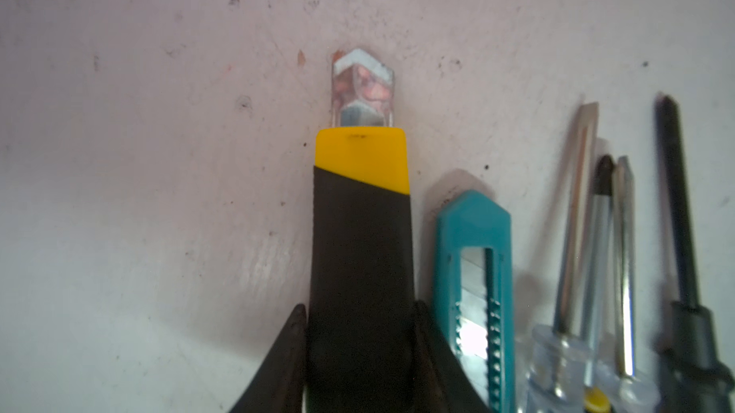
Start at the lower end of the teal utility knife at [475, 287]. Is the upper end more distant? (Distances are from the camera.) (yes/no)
no
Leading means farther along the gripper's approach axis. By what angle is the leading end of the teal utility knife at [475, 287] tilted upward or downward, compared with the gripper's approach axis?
68 deg upward
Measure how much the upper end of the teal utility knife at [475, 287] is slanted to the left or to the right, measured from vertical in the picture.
4 deg to the left
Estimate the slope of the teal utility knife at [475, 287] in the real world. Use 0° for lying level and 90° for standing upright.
1 deg
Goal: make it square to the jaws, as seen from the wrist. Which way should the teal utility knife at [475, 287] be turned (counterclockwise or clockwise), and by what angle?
turn it 7 deg clockwise
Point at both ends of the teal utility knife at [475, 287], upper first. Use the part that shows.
[468, 190] and [485, 410]
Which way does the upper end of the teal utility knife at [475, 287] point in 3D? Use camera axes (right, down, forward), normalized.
[-0.11, -0.97, -0.21]
